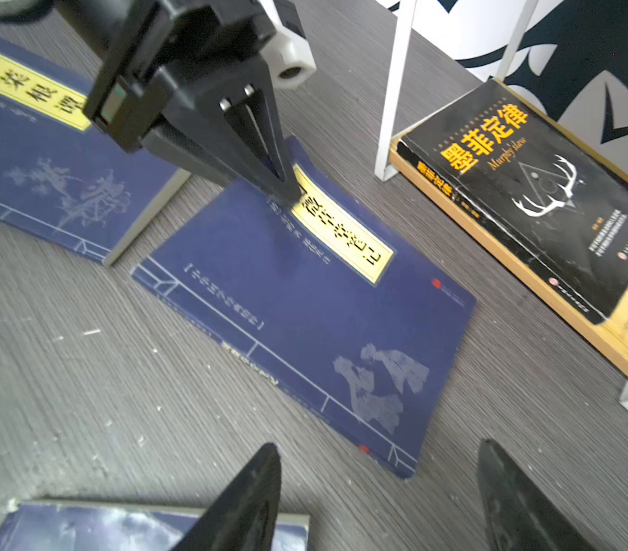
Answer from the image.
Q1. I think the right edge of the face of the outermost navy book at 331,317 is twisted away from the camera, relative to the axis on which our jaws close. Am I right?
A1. yes

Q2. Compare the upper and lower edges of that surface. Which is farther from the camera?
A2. upper

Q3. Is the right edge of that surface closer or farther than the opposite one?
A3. farther

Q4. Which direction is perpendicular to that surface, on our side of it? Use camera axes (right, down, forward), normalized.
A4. (0.35, -0.36, -0.86)

